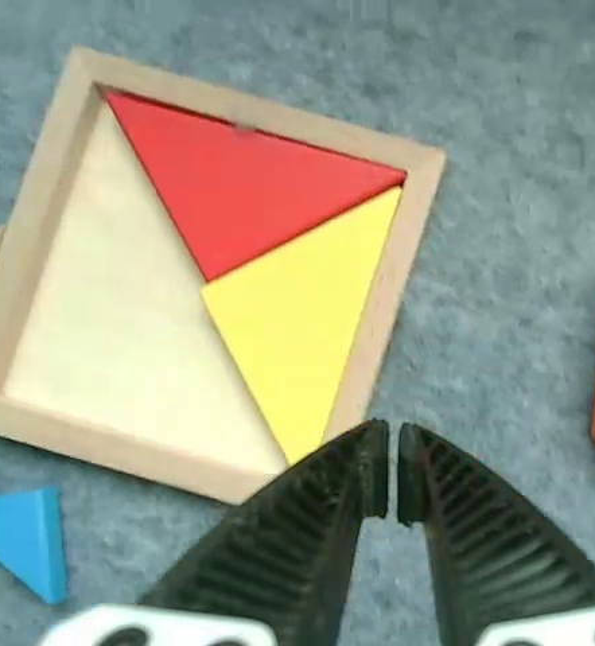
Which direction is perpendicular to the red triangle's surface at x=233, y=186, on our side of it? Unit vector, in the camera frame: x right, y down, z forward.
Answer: (-0.22, -0.09, -0.97)
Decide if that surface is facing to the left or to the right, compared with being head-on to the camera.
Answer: To the left.
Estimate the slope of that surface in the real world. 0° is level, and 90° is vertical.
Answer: 1 degree.
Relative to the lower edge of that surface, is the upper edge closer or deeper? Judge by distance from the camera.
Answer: Deeper.
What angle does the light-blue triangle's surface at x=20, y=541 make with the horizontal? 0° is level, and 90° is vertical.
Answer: 2 degrees.
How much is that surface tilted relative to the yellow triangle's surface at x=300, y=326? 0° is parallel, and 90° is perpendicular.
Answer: 3 degrees.
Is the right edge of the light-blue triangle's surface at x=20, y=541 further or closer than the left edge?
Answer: Closer.
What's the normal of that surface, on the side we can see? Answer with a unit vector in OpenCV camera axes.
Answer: (-0.22, -0.11, -0.97)
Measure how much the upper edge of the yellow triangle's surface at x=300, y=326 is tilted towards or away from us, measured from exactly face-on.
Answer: 3 degrees away from us.
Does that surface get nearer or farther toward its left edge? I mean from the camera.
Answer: Farther.
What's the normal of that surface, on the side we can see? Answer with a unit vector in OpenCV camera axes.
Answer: (-0.19, -0.06, -0.98)
